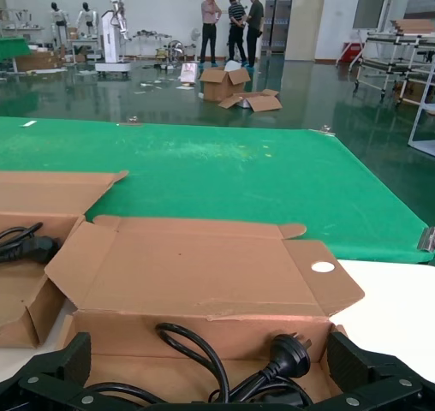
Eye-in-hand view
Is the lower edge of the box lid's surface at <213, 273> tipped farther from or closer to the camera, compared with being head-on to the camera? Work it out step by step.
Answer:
Normal (right, down, forward): (0.04, -0.93, -0.37)
Result: Closer to the camera
